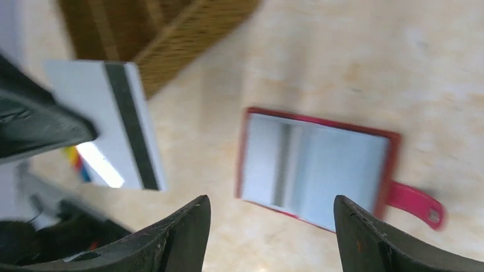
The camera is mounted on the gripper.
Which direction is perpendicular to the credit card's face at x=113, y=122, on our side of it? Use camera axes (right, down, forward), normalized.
[-0.27, 0.38, -0.88]
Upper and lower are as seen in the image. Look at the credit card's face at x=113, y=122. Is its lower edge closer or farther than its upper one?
farther
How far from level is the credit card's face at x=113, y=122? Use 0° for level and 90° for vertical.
27°
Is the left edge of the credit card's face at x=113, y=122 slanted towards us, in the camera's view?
no
